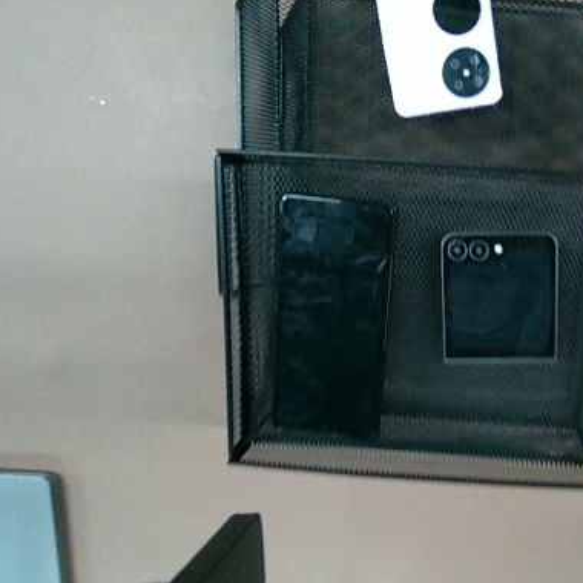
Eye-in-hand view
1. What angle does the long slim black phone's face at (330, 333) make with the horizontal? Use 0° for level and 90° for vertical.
3 degrees
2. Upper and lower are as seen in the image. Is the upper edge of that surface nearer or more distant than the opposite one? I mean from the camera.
Nearer
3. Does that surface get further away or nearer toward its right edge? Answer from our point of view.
Nearer
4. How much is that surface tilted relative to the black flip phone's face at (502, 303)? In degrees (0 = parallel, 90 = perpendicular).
3 degrees
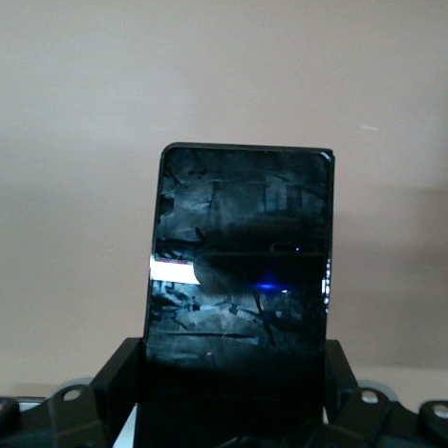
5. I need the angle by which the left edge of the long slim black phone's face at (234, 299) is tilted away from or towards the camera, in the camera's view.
6 degrees away from the camera
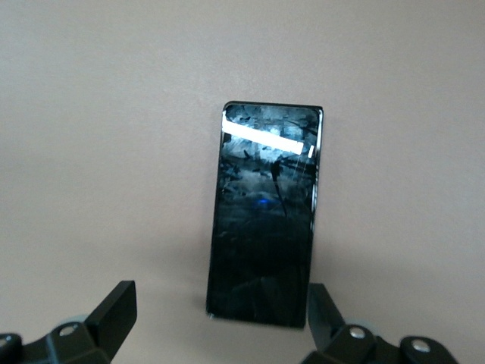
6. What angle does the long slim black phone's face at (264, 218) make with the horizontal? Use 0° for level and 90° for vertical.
3 degrees
